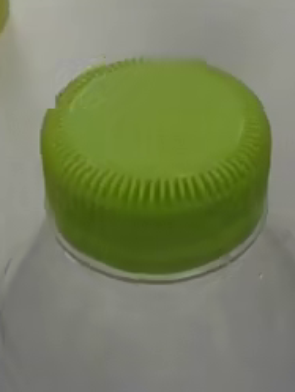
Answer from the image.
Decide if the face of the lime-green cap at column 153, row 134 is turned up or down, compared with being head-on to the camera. Up.
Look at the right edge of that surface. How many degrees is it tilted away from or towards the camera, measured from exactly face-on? 1° towards.
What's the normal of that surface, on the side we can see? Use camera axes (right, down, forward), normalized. (-0.02, -0.62, -0.79)
